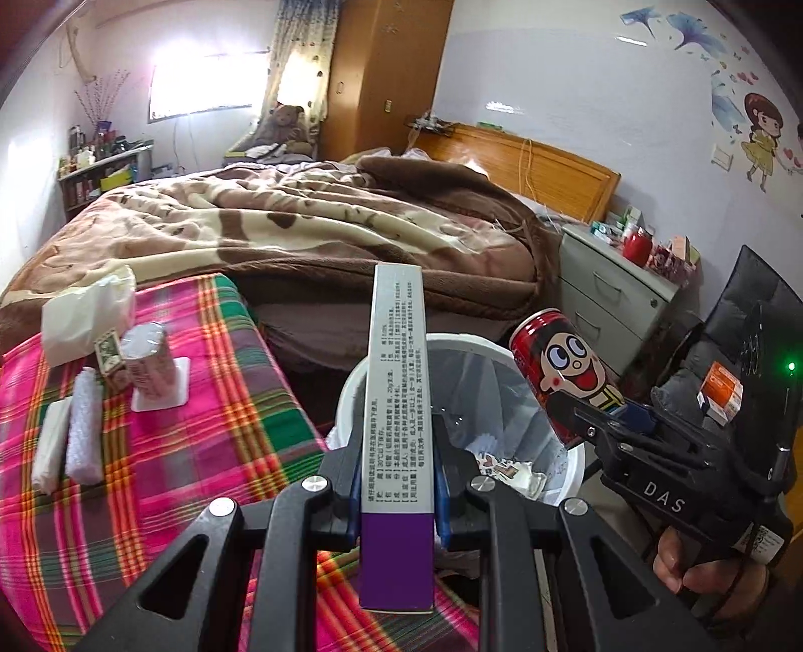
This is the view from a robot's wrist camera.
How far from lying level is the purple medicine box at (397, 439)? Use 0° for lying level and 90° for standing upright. 15°
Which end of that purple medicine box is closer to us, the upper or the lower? the lower end
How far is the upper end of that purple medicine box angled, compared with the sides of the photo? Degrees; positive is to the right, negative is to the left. 0
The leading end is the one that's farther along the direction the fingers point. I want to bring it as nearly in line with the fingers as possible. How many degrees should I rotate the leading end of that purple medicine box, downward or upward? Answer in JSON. {"turn": "down", "degrees": 40}
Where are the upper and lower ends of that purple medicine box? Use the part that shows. (397, 263) and (398, 612)
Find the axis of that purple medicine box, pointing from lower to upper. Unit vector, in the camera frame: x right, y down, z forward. x=-0.01, y=-0.78, z=0.62
